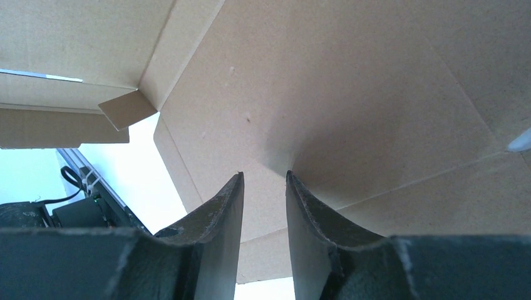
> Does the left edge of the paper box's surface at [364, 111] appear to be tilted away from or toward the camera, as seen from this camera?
Away from the camera
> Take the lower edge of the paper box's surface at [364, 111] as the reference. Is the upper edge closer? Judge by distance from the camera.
Yep
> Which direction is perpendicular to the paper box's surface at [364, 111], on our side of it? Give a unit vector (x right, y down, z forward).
[-0.67, 0.26, -0.70]
